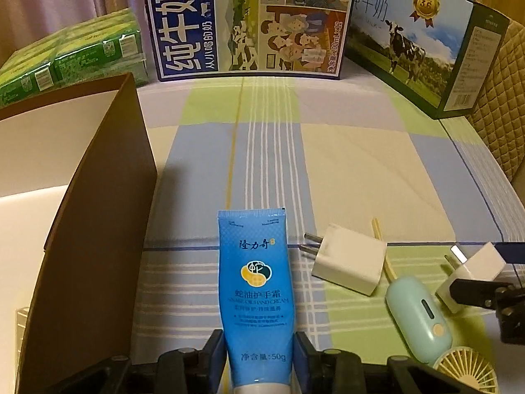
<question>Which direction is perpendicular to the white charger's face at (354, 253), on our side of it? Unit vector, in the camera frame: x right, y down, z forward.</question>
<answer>x=0.01, y=-0.67, z=-0.75</answer>
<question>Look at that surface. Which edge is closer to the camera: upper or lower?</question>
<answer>Lower</answer>
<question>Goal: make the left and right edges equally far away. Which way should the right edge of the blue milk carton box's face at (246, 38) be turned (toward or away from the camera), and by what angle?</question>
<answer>0°</answer>
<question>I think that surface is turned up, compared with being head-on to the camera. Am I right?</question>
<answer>No</answer>
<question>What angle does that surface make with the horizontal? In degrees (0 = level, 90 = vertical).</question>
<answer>89°</answer>
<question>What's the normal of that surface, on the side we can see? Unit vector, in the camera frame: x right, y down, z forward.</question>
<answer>x=0.04, y=0.75, z=-0.66</answer>
